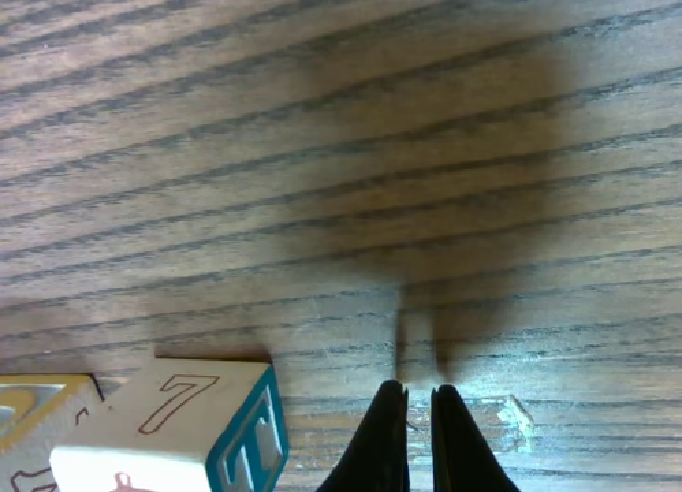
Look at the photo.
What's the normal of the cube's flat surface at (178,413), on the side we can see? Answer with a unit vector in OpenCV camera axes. (-0.07, -0.93, -0.36)
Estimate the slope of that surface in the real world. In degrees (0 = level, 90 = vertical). 90 deg
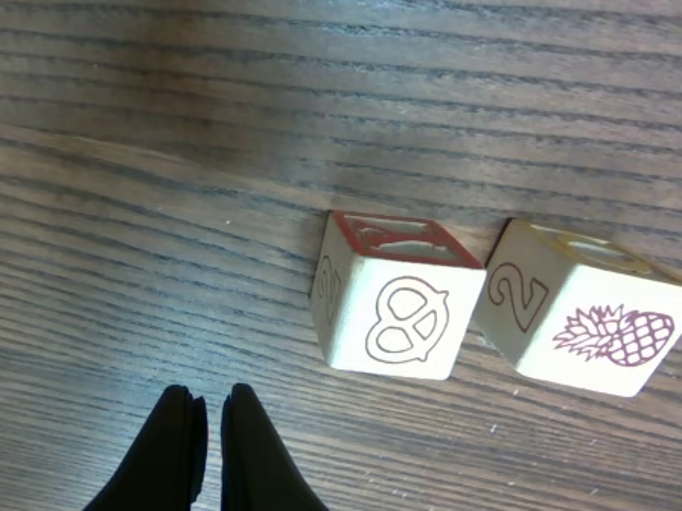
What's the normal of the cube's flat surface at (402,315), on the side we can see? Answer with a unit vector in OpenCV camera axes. (0.20, 0.40, -0.89)
